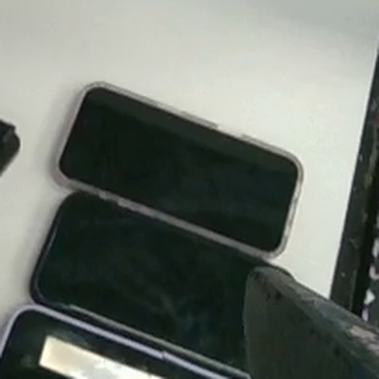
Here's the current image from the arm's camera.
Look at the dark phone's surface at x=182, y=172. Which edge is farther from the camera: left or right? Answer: the right edge
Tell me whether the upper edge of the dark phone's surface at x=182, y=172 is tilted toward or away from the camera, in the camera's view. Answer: away from the camera
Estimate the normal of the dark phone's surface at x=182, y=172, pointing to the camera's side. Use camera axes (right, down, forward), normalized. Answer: x=0.28, y=-0.38, z=-0.88
